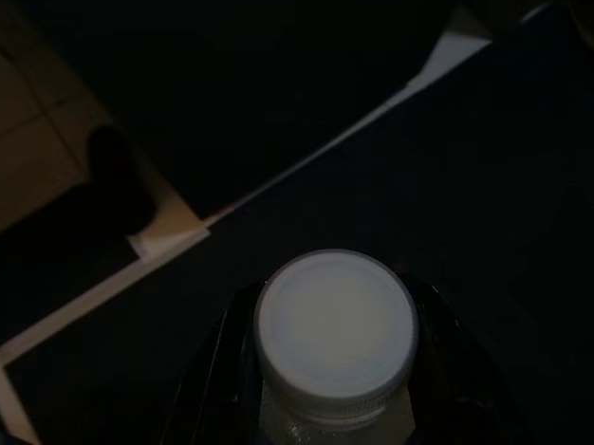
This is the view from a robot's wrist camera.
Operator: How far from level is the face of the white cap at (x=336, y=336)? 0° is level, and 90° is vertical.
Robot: 22 degrees
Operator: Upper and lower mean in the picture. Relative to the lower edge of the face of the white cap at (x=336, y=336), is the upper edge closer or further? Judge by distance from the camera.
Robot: further
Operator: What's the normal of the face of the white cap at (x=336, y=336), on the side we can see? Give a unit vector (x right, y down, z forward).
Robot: (-0.02, -0.60, -0.80)
